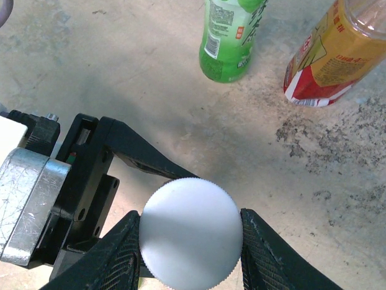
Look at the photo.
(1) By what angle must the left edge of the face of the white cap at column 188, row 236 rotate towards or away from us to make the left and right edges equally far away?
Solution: 0°
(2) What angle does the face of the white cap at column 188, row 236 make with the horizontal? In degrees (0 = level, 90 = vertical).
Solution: 5°
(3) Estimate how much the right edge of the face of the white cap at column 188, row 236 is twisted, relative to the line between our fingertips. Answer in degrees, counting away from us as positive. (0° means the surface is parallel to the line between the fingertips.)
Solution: 1
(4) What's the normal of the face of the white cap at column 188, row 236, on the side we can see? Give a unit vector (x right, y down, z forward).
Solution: x=0.02, y=-0.19, z=-0.98
